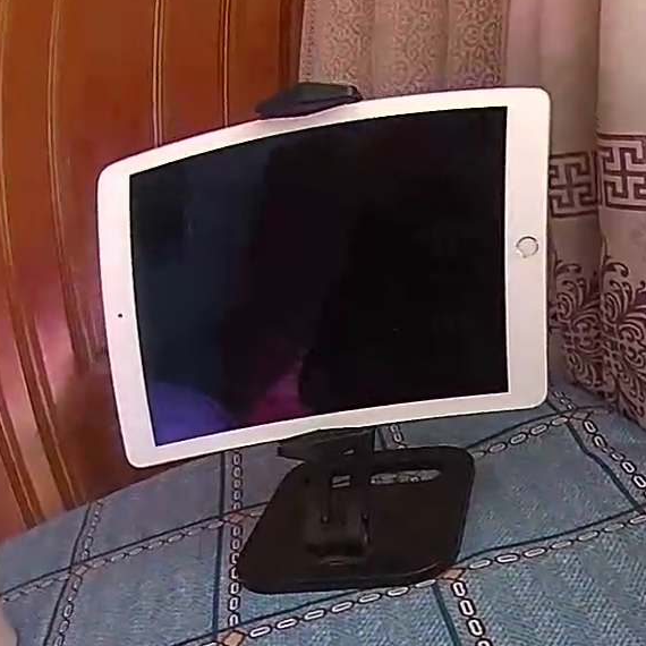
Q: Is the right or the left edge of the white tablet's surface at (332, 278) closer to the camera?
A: The right edge
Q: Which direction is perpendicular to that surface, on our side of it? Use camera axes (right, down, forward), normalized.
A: x=-0.20, y=0.11, z=-0.97
